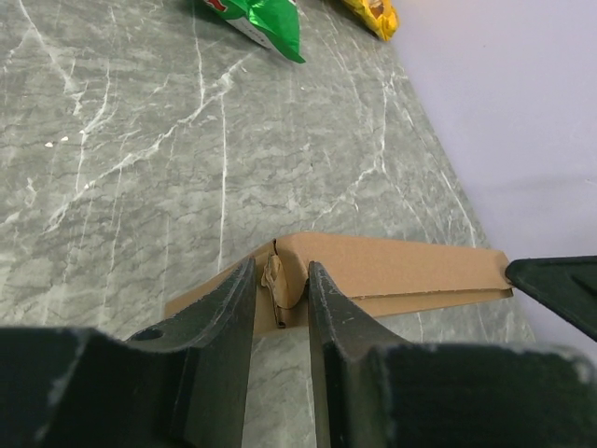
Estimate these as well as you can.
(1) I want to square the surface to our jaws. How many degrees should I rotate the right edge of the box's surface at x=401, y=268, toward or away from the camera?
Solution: turn it 31 deg toward the camera
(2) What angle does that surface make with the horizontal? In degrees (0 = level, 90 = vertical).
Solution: 8 deg
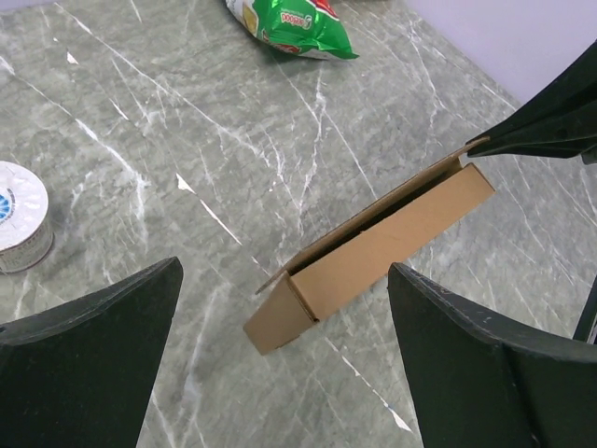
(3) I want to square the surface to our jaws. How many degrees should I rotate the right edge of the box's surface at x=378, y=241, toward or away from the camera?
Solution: turn it 20 deg toward the camera
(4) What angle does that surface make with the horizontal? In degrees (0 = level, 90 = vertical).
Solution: 6 deg
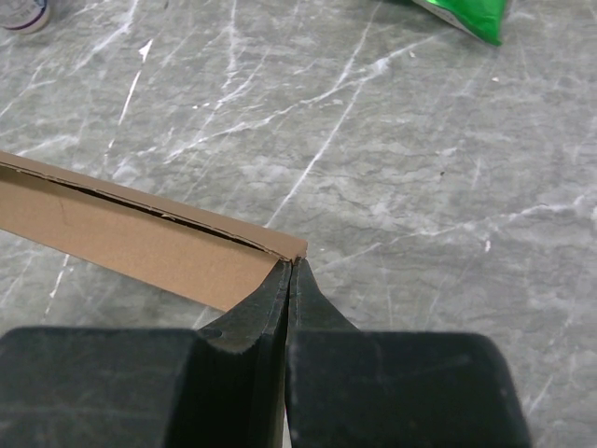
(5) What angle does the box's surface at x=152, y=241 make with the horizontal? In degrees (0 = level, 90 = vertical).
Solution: 2 deg
